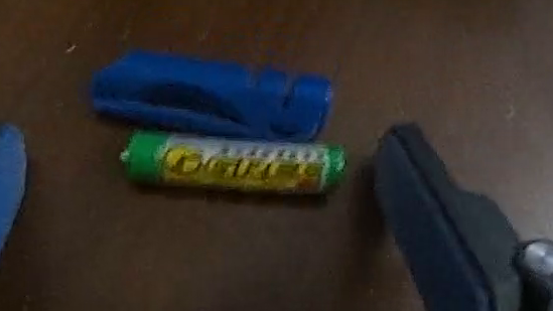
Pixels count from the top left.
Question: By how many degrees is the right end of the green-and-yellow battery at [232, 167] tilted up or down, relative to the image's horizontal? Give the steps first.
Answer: Ends: right [345, 172]; left [120, 158]
Result: 4 degrees down

